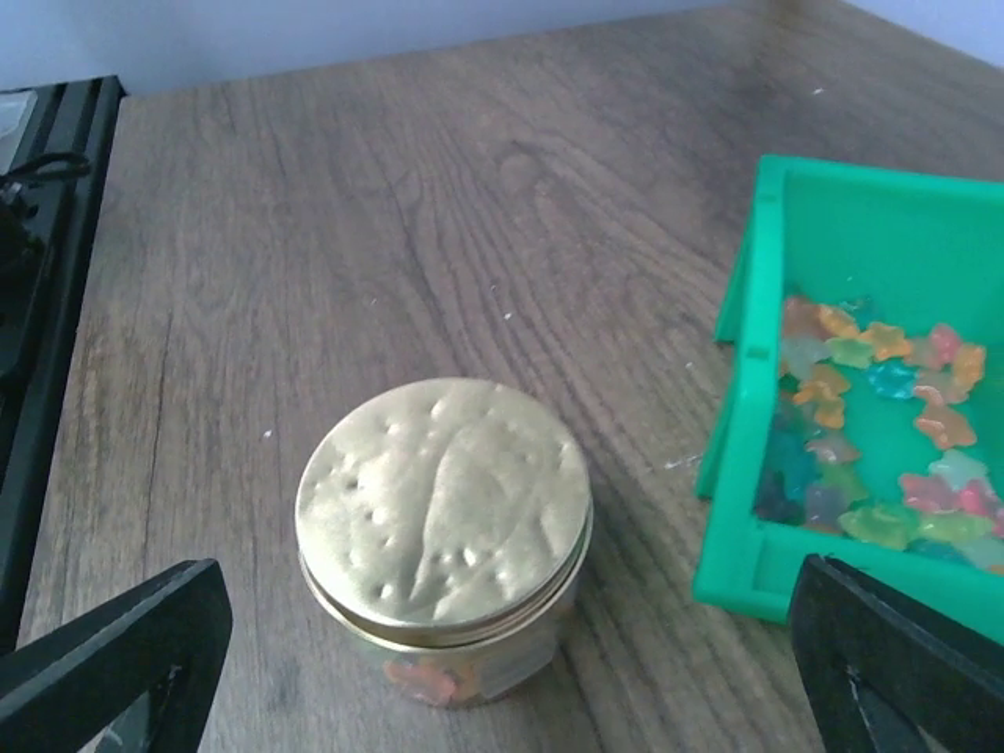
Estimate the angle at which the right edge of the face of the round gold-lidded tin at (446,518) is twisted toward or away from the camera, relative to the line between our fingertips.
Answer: 0 deg
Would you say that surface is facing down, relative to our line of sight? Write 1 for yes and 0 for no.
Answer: 0
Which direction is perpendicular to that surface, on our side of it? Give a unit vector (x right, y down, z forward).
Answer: x=-0.01, y=-0.67, z=-0.74
